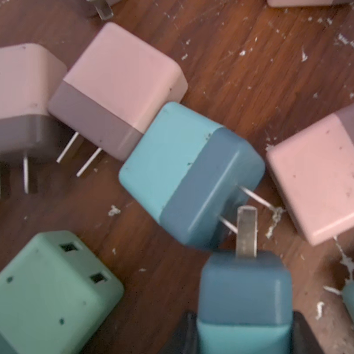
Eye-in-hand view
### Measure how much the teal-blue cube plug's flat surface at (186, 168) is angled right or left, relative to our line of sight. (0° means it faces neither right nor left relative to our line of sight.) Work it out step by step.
Normal (right, down, forward): x=-0.27, y=-0.05, z=-0.96
Result: left by 14°

